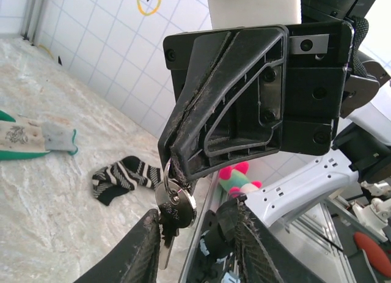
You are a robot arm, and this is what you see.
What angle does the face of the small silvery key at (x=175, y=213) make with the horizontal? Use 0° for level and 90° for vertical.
86 deg.
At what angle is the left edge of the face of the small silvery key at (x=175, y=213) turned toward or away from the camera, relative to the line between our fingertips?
Away by 16 deg.
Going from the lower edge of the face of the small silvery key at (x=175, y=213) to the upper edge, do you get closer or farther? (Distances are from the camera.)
Closer.
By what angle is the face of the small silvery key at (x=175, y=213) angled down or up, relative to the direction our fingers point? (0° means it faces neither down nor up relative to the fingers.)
Up by 11 deg.
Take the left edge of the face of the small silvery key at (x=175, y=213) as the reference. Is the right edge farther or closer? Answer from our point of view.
Closer.
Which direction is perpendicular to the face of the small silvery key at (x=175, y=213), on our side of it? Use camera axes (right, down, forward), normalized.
x=-0.28, y=0.29, z=-0.91
